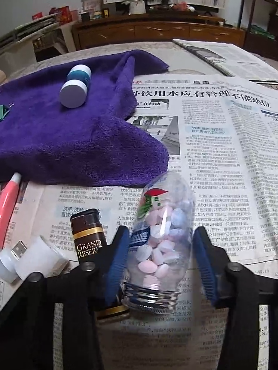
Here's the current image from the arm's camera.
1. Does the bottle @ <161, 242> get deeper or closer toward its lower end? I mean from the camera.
Closer.
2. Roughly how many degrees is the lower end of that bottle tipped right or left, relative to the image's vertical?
11° left.
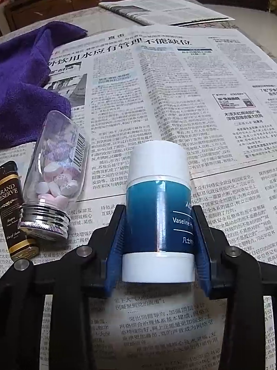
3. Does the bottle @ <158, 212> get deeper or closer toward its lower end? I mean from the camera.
Closer.
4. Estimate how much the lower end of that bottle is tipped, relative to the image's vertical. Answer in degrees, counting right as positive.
-1
